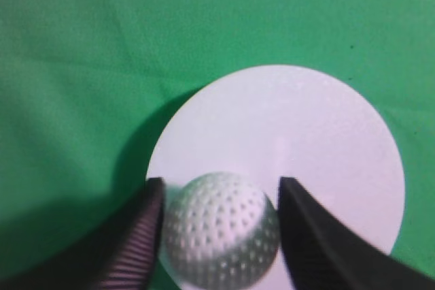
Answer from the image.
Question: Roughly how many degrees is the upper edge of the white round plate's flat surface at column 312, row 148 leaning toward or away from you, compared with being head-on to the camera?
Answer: toward me by 8°

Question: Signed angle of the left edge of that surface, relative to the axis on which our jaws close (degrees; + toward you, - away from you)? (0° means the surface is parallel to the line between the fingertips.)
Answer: -2

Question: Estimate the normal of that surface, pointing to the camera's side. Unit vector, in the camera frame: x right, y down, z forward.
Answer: [-0.05, 0.13, -0.99]

